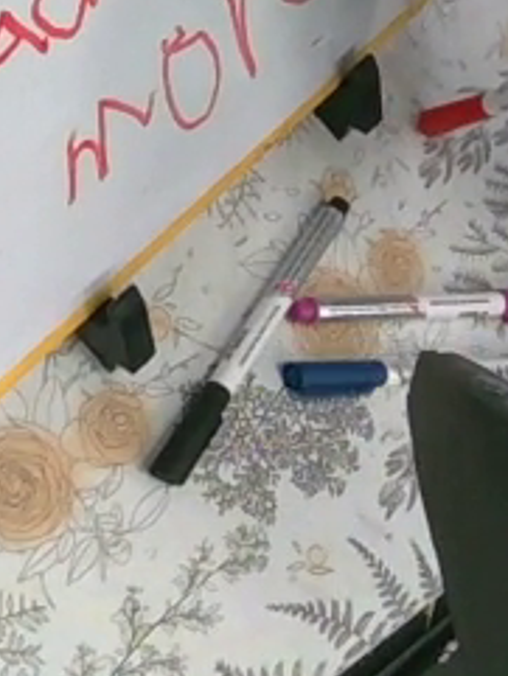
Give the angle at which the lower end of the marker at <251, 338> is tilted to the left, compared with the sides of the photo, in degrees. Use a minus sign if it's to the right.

32

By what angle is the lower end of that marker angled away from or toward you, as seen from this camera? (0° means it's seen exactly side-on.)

32° toward

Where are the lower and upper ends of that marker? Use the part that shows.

<163, 481> and <339, 196>

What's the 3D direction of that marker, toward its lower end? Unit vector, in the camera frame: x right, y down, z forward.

(-0.45, 0.72, -0.52)

